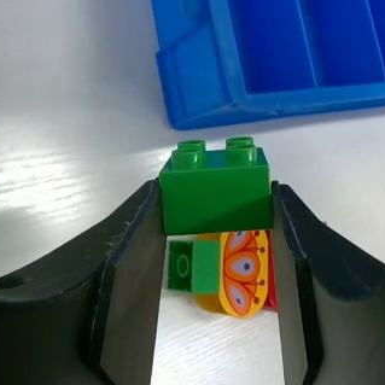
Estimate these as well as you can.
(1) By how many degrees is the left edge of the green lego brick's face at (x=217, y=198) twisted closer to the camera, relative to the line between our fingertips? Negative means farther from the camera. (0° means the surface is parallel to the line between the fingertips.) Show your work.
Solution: Normal (right, down, forward): [-0.06, 0.23, -0.97]
Line between the fingertips: [1.00, 0.00, -0.10]
Result: 2
